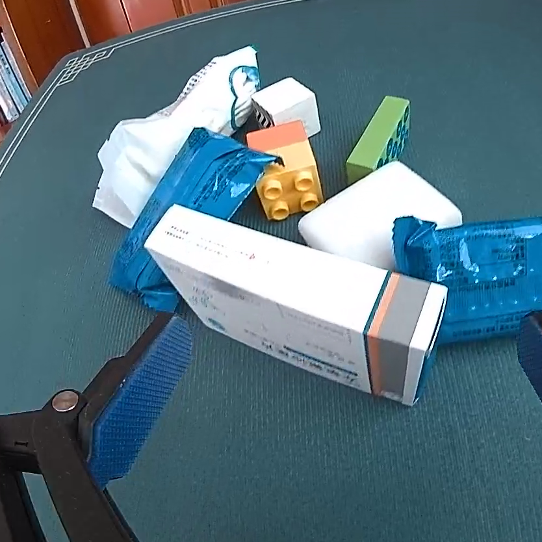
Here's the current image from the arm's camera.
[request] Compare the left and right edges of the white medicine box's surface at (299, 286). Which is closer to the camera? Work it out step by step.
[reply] Normal (right, down, forward): [-0.26, -0.48, -0.83]
Result: Right.
